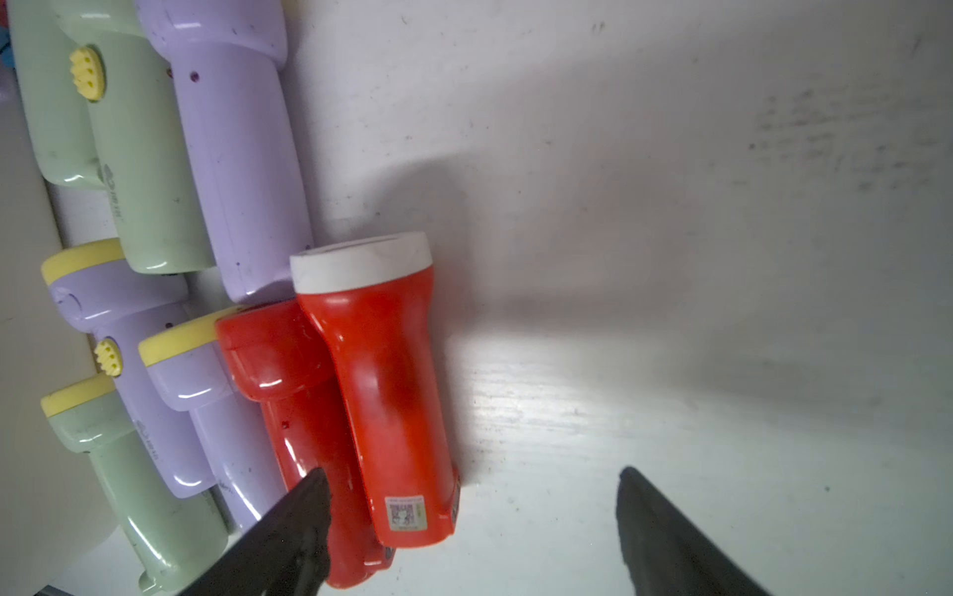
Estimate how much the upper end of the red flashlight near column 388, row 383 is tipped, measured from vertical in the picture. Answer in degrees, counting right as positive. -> -12
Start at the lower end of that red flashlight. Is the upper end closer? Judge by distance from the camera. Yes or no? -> Yes
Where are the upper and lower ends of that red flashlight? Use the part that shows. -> column 358, row 240 and column 423, row 548
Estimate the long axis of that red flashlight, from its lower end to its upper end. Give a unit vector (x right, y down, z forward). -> x=-0.12, y=-0.94, z=-0.31
